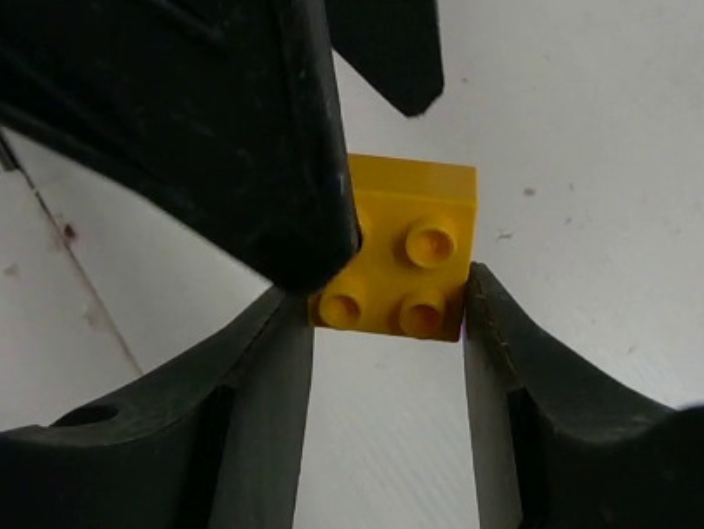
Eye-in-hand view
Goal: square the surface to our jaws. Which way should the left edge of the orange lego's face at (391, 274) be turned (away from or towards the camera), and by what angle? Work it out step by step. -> Normal (right, down, forward): [-0.13, 0.43, -0.89]
Line between the fingertips: [1.00, -0.01, -0.10]
Result: turn it 3 degrees towards the camera
